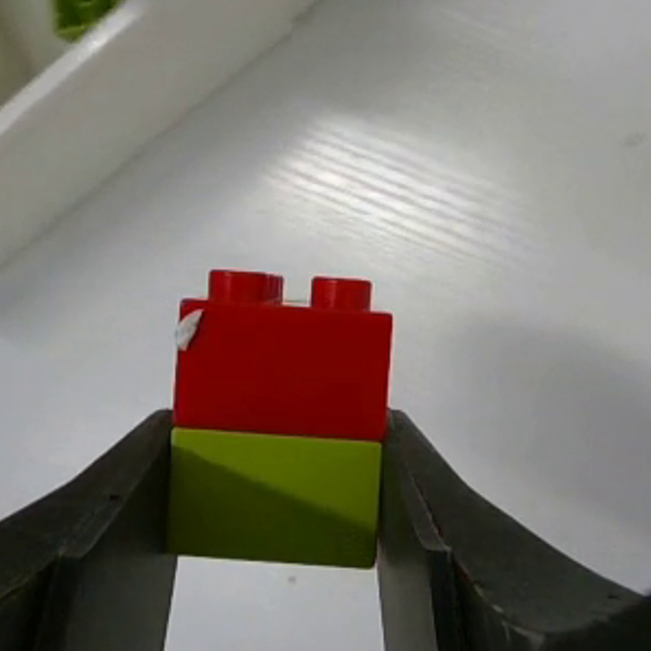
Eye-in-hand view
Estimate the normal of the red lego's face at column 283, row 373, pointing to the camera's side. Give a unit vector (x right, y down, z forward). x=0.00, y=-0.02, z=-1.00
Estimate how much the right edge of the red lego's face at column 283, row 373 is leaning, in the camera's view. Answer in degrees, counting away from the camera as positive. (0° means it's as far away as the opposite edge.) -3
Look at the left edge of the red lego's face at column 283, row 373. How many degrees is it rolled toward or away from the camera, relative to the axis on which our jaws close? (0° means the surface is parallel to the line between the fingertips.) away by 1°
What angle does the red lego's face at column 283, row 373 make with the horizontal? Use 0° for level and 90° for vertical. 18°
